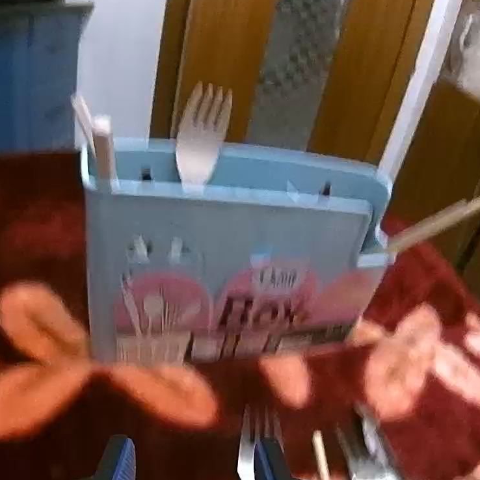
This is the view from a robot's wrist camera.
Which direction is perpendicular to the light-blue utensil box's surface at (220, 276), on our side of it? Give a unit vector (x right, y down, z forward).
(0.26, 0.53, -0.81)
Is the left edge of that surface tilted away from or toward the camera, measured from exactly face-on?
Toward the camera.
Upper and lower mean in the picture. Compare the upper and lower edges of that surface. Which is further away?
The lower edge.
